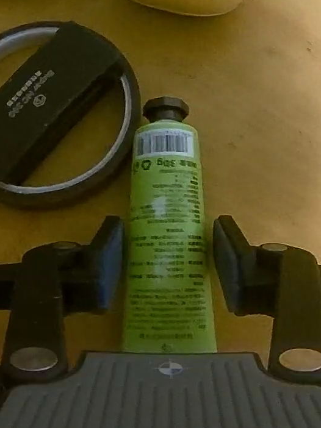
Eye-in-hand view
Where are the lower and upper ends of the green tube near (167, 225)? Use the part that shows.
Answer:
(169, 353) and (165, 97)
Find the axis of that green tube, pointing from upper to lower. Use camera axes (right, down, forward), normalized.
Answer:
(0.01, 0.90, -0.44)
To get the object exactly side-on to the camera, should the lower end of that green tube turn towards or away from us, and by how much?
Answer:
turn it 27 deg away from us
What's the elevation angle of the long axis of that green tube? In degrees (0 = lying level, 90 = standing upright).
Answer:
10 deg
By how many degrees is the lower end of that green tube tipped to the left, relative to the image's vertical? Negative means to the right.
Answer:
-1
